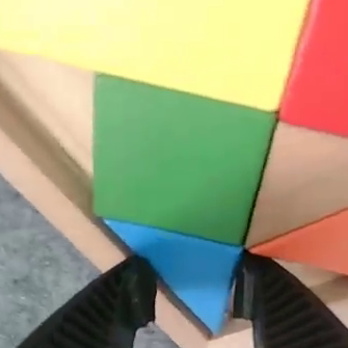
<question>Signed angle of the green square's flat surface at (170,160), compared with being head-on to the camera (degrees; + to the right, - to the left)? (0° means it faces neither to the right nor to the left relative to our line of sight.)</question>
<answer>-14</answer>
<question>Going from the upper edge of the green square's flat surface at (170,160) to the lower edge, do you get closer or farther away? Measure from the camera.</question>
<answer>Farther away</answer>
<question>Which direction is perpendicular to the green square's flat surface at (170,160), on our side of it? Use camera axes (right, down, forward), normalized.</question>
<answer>(-0.20, 0.58, -0.79)</answer>
